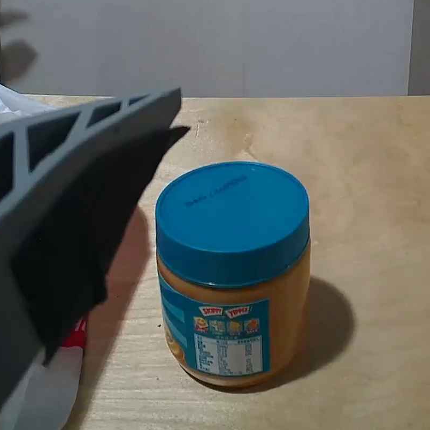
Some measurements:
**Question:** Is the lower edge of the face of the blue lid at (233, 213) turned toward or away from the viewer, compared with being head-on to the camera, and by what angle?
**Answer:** Toward the viewer by 52 degrees

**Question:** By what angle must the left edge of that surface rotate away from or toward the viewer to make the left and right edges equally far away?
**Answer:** Turn it toward the viewer by 3 degrees

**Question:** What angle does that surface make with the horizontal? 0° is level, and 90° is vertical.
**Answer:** 1 degree

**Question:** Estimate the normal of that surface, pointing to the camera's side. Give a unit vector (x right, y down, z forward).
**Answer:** x=-0.05, y=-0.79, z=-0.62

